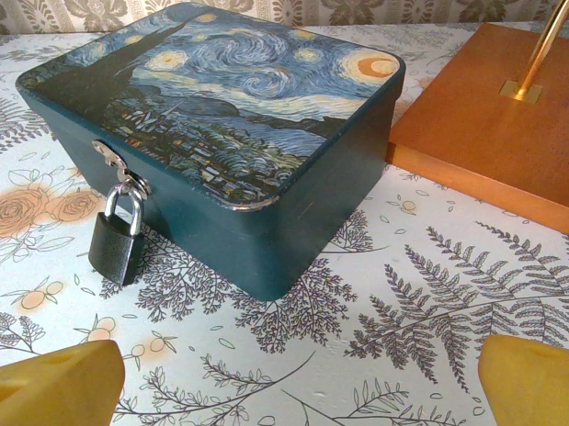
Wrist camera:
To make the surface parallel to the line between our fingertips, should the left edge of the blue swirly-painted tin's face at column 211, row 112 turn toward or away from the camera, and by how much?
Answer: Turn it toward the camera by 2 degrees.
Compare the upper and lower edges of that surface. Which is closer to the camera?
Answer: Lower.
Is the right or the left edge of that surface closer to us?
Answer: Right.
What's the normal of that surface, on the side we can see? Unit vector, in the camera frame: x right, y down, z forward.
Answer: [-0.07, -0.64, -0.76]
